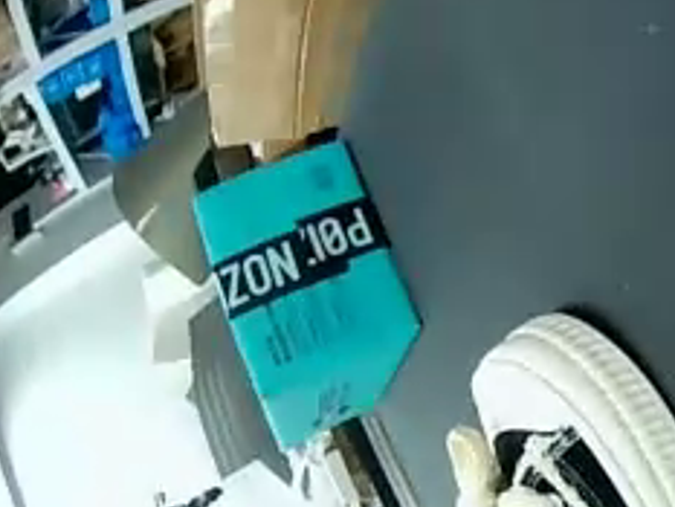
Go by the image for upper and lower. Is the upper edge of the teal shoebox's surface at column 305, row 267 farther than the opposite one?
Yes.
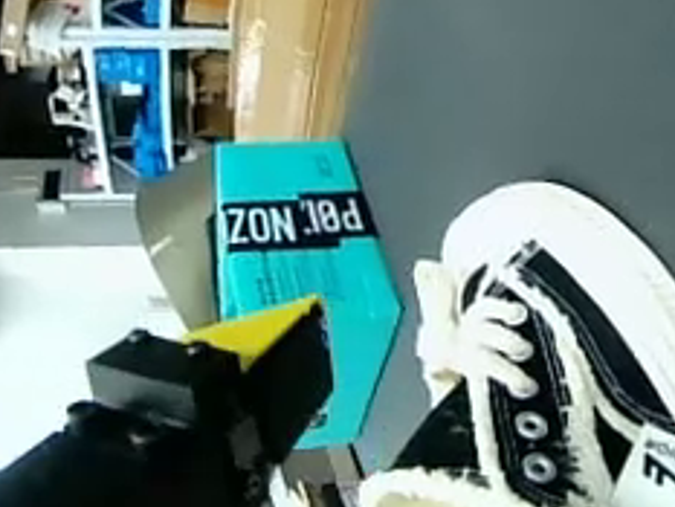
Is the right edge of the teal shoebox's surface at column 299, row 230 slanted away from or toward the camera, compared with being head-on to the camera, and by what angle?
9° away.
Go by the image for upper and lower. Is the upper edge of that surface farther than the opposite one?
Yes.
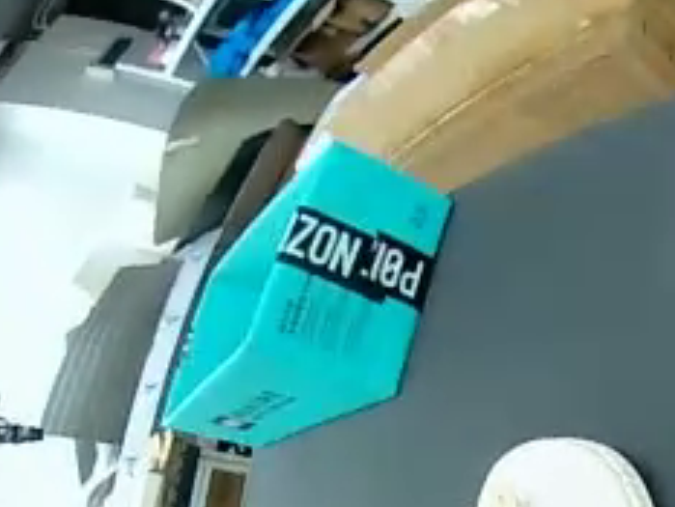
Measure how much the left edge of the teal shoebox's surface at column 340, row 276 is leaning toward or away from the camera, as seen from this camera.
30° toward.
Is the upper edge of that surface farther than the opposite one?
Yes.
